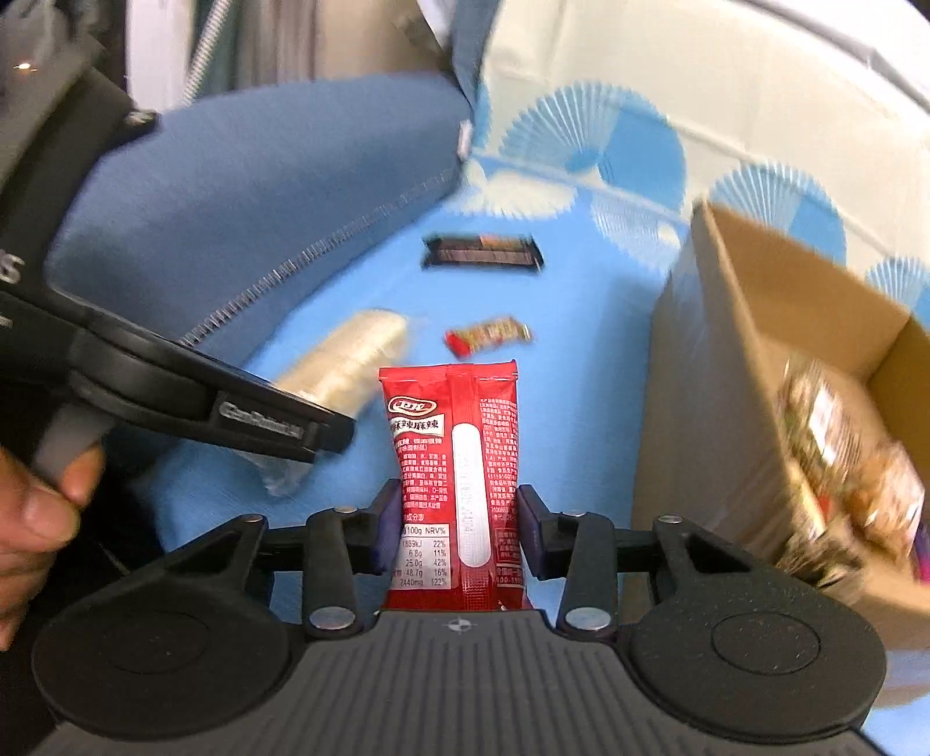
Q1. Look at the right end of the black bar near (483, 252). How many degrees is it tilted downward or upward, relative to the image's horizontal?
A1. 3° down

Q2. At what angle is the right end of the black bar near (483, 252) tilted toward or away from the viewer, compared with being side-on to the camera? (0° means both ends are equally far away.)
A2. 9° away

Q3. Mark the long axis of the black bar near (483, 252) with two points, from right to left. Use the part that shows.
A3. (544, 255) and (422, 250)

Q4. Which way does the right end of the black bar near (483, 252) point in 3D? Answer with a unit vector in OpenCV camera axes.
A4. (0.99, 0.00, 0.12)

